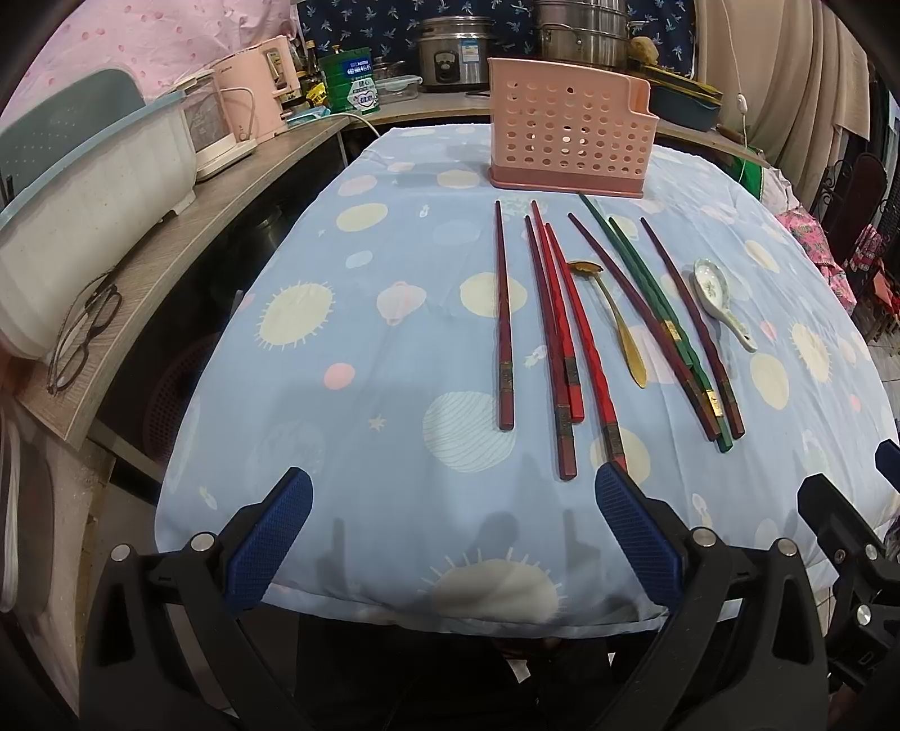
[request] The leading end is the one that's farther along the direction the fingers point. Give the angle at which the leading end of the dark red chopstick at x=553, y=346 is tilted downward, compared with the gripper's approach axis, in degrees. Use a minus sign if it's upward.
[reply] -38
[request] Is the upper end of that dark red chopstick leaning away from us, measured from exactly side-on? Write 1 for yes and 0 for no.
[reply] 1
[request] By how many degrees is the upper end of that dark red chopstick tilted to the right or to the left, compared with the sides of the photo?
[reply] 9 deg to the left
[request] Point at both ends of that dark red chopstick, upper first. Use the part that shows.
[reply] x=526, y=215 and x=569, y=479
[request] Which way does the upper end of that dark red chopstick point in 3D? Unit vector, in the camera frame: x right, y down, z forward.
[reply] x=0.06, y=-0.80, z=0.60
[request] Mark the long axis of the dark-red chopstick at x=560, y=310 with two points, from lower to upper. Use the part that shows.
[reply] x=578, y=422 and x=532, y=200
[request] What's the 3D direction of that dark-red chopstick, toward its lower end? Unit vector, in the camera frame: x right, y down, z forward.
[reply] x=-0.07, y=0.80, z=-0.60
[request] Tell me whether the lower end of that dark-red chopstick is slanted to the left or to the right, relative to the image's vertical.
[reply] To the right
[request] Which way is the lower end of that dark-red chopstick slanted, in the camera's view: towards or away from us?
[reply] Towards us
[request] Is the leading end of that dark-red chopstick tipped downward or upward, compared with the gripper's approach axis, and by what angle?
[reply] 38 deg upward
